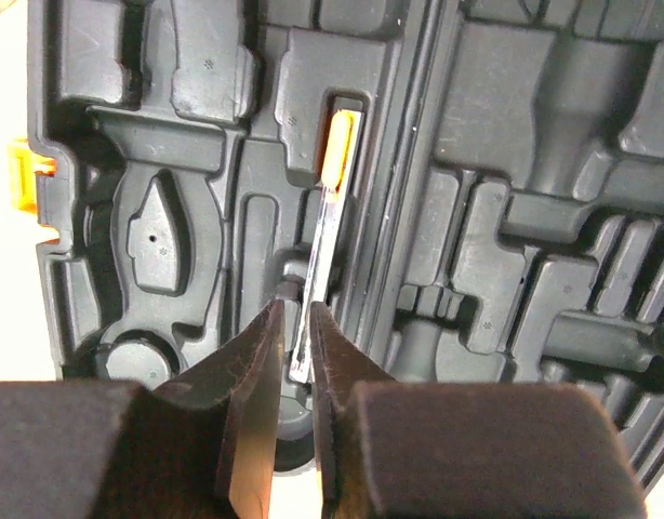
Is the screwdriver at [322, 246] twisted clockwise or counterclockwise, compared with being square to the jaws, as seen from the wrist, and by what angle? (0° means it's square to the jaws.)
CW by 12°.
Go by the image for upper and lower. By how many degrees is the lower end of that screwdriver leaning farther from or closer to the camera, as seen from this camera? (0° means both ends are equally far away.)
Farther by 21°.
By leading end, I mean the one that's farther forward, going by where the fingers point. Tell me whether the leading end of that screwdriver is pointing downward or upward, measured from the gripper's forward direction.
Up.
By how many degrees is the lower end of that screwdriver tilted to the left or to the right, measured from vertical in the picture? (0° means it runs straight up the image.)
Left by 12°.
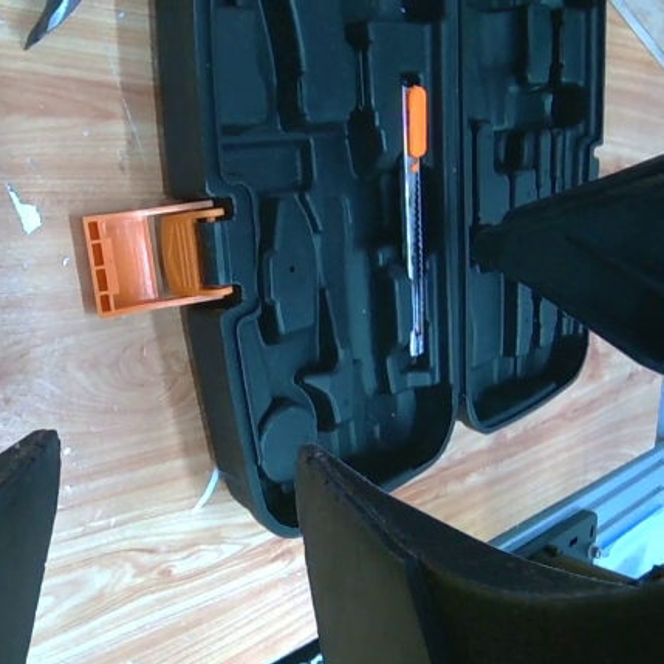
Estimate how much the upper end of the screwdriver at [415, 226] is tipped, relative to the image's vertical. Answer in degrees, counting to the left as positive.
2
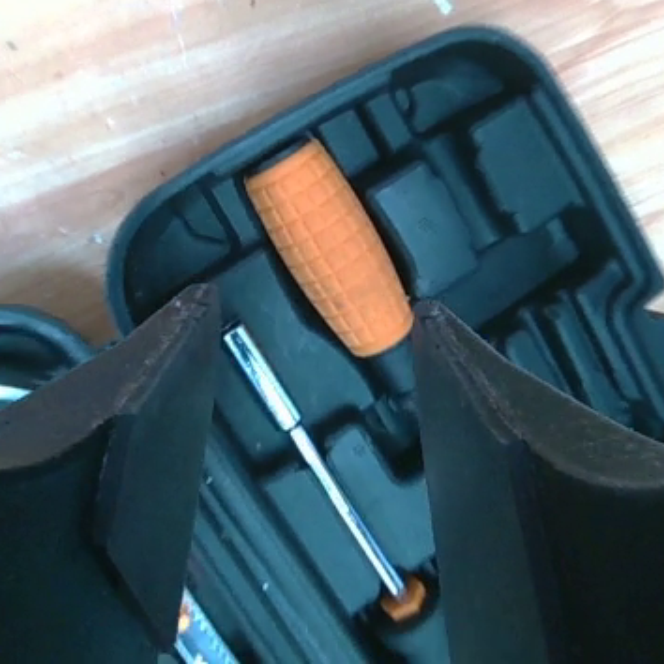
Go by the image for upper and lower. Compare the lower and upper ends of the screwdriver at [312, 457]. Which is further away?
Lower.
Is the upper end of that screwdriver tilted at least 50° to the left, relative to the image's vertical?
No.
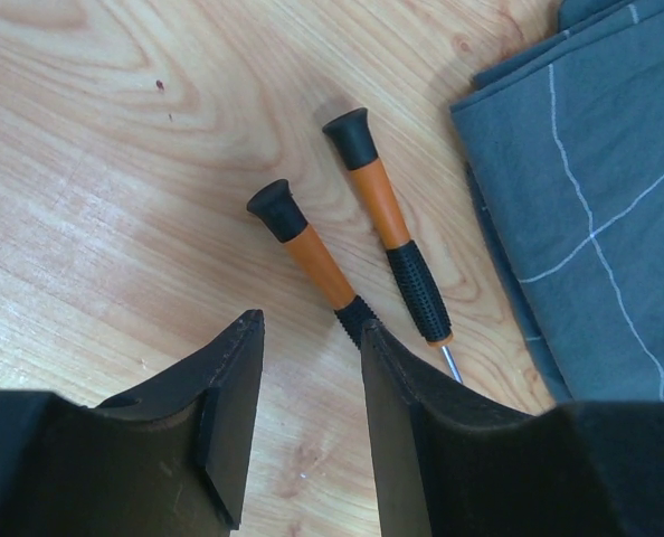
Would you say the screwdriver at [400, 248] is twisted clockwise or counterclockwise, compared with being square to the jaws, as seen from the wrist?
CCW.
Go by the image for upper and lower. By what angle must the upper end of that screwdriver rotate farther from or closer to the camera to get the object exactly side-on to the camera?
Turn it farther from the camera by 24°.
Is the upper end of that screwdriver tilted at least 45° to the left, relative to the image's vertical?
No.
